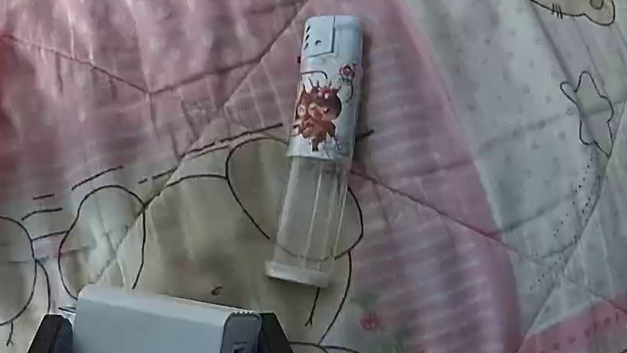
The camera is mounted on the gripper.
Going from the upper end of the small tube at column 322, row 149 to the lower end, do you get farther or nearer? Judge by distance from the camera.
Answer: nearer
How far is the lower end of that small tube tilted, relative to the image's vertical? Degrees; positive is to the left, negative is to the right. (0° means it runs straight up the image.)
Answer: 8
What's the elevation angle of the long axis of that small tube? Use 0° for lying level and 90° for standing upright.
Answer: 9 degrees
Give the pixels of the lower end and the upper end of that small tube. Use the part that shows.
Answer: column 299, row 283 and column 336, row 14
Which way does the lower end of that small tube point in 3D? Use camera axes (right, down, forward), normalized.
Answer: (-0.15, 0.99, -0.07)
